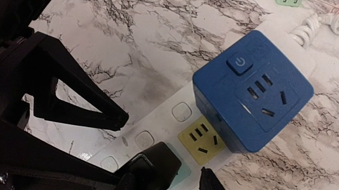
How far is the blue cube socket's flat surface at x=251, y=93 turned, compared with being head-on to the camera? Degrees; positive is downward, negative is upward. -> -18
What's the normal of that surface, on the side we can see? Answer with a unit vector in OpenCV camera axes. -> [-0.18, -0.30, -0.94]
